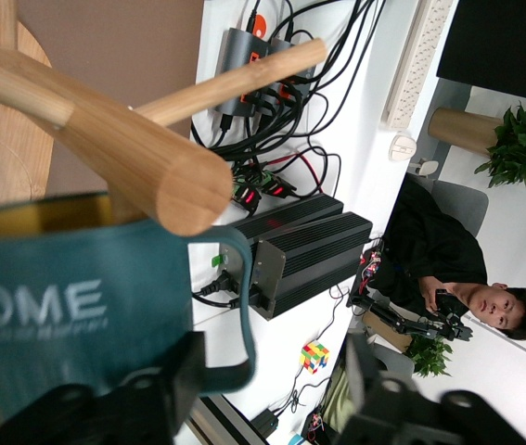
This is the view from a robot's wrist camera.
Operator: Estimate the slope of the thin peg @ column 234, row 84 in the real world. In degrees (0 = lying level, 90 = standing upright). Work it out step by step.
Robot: Ends: left column 140, row 122; right column 327, row 48
Axis, right to left (right, down, forward): [-0.92, 0.40, 0.01]
Up: [0.69, 0.41, -0.60]
Result: 28°
